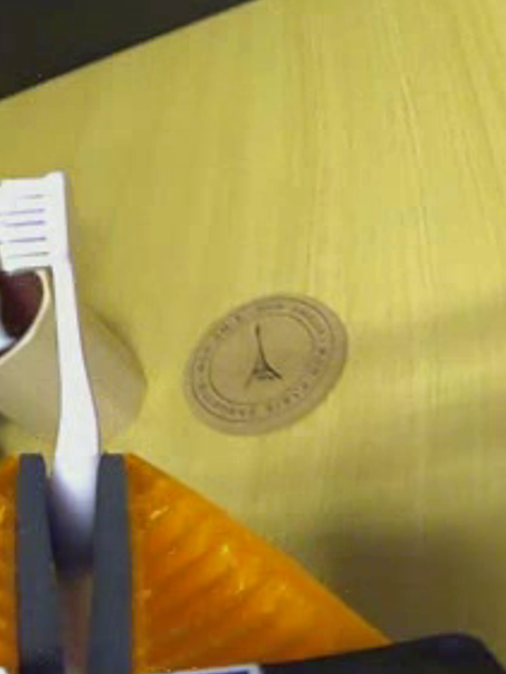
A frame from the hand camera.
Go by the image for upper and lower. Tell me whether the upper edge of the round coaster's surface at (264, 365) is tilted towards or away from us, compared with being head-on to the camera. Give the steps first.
Normal (right, down, forward): [-0.44, -0.47, -0.77]
Result: Away

